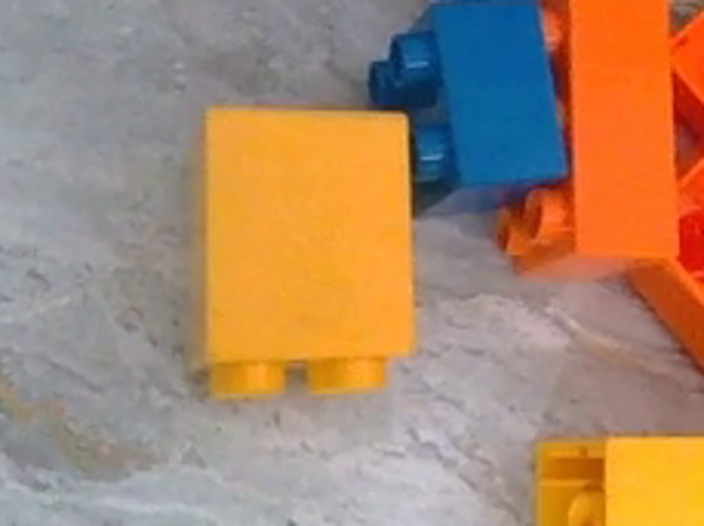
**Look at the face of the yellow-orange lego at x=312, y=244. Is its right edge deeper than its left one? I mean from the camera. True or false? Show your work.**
Normal (right, down, forward): (0.19, -0.12, -0.97)
Result: true

